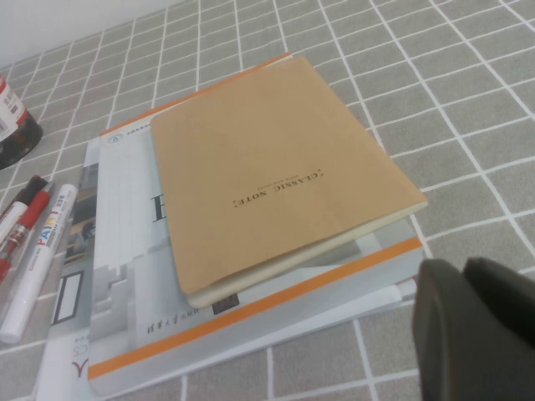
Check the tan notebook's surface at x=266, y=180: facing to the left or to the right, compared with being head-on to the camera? left
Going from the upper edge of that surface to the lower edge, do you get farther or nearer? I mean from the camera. nearer
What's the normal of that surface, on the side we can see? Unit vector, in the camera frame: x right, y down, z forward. (-0.32, -0.72, -0.62)
